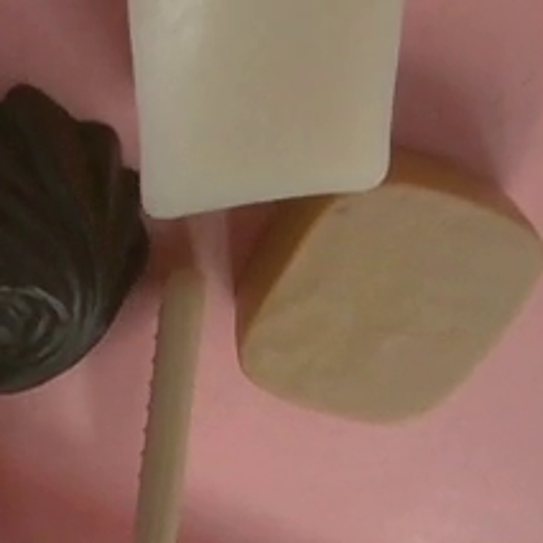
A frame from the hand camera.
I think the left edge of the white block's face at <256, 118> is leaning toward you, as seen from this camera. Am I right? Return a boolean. True
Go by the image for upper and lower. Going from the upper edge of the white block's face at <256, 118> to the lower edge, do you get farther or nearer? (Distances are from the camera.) Farther.
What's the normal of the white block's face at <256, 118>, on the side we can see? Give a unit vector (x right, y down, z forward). x=0.17, y=0.56, z=-0.81
